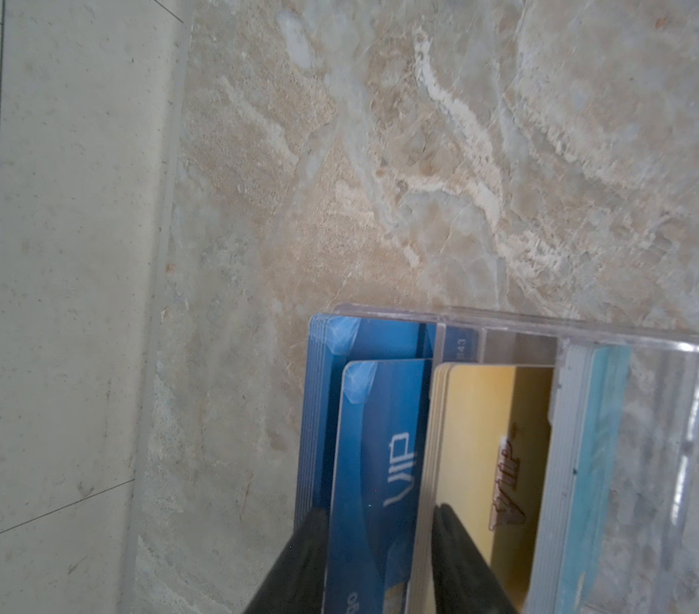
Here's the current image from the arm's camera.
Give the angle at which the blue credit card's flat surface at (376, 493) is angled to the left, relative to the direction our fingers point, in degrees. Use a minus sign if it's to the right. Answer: -27
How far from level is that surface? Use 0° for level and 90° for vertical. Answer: 51 degrees.
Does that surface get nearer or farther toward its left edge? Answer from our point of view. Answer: Nearer.
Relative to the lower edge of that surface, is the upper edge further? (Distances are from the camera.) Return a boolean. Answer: False
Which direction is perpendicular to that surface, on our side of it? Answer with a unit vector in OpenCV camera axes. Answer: [0.38, 0.10, -0.92]
